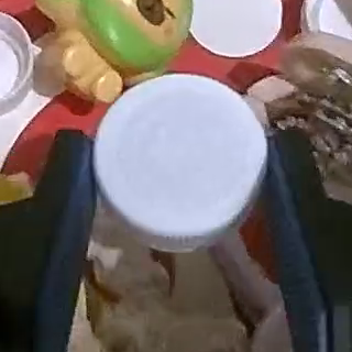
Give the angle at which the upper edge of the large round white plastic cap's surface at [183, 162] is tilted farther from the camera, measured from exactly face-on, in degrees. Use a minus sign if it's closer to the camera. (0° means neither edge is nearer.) 20
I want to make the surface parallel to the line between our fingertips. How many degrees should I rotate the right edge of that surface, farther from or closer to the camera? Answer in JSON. {"turn": "farther", "degrees": 1}
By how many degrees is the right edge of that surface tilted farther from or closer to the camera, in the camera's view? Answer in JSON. {"direction": "none", "degrees": 0}
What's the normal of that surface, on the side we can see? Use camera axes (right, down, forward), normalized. x=-0.01, y=-0.33, z=-0.94
